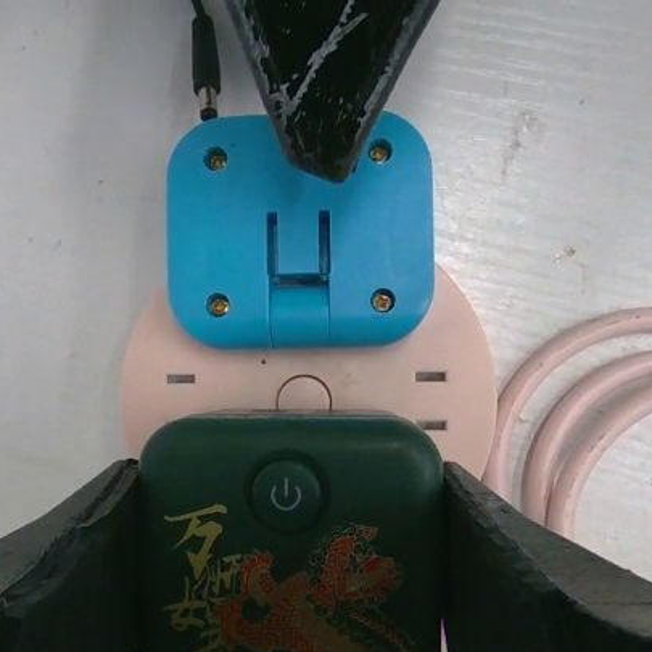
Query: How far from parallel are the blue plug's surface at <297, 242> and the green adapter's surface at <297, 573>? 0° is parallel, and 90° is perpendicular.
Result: 2°
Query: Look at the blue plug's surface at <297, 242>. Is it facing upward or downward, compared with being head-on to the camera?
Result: up
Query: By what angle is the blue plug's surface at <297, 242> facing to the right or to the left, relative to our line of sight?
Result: left by 6°
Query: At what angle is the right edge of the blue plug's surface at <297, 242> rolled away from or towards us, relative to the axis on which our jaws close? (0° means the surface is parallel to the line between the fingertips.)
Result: towards by 5°
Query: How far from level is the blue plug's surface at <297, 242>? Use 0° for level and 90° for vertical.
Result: 4°
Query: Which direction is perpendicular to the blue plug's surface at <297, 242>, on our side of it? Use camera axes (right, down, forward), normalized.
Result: x=-0.06, y=-0.11, z=-0.99
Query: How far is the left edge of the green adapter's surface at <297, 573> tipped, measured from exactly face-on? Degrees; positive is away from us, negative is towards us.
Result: 5
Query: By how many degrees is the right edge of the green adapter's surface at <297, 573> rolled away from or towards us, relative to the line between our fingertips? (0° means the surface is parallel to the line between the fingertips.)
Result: towards by 4°
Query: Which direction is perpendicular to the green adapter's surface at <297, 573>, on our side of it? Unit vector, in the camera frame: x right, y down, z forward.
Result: x=-0.05, y=-0.14, z=-0.99
